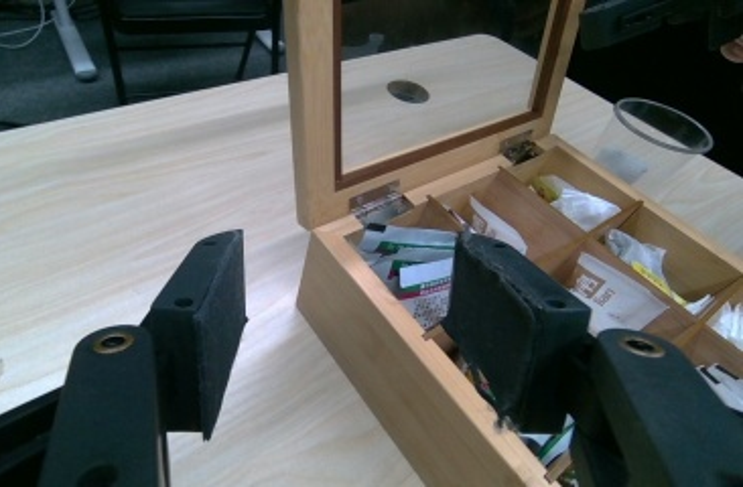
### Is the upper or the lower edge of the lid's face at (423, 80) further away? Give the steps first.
Normal (right, down, forward): x=0.66, y=0.42, z=-0.62
Result: The lower edge.

